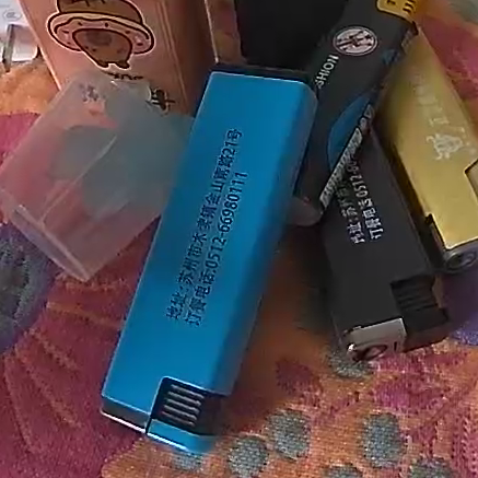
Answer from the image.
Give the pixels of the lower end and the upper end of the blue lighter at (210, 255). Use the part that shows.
(152, 441) and (268, 66)
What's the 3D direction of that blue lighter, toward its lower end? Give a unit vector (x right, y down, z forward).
[-0.28, 0.94, -0.17]
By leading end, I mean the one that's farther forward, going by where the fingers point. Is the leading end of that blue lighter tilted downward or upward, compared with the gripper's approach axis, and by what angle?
51 degrees up.
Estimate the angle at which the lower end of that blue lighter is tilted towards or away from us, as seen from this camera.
9 degrees towards.
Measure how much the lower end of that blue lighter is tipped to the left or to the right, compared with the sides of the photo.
17 degrees left.
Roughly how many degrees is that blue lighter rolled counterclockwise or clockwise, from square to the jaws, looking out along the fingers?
20 degrees CW.
